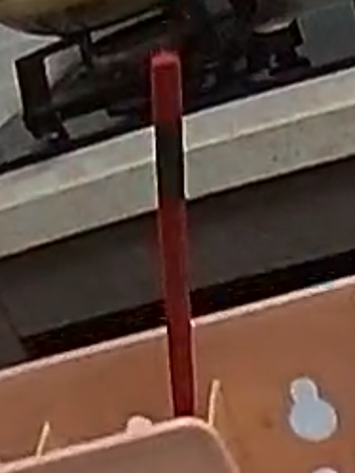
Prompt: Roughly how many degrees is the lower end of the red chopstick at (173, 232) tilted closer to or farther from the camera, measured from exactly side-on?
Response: farther from the camera by 24 degrees

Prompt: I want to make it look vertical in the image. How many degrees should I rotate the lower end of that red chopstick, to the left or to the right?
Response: turn it to the left by 3 degrees

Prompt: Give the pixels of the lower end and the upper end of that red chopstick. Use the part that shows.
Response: (184, 415) and (164, 50)

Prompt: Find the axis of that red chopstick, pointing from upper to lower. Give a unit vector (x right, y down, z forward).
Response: x=0.05, y=0.91, z=0.40

